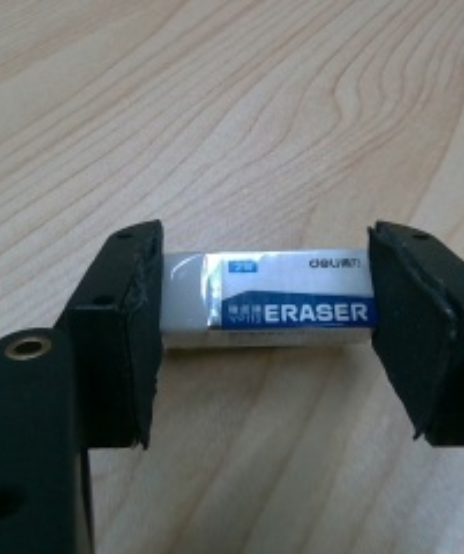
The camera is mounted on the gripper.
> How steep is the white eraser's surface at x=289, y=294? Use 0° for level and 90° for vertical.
4 degrees
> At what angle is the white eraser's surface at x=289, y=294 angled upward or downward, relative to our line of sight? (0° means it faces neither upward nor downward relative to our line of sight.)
Up by 24 degrees
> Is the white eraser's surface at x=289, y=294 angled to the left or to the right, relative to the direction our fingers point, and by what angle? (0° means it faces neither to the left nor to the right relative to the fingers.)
Right by 4 degrees
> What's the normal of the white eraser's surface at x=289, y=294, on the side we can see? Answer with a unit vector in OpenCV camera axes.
x=0.04, y=-0.44, z=-0.90
